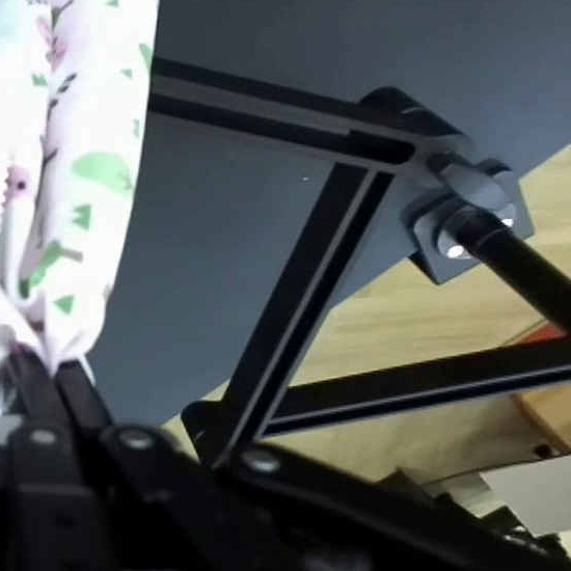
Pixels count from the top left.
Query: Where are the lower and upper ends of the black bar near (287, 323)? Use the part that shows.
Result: (218, 469) and (362, 166)
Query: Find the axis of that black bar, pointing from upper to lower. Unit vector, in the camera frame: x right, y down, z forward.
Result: x=-0.34, y=0.84, z=0.43
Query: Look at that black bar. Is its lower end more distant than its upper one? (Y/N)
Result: Y
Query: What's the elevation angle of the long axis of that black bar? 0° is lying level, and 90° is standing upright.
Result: 1 deg
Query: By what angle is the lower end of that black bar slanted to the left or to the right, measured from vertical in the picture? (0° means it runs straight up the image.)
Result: 25 deg left
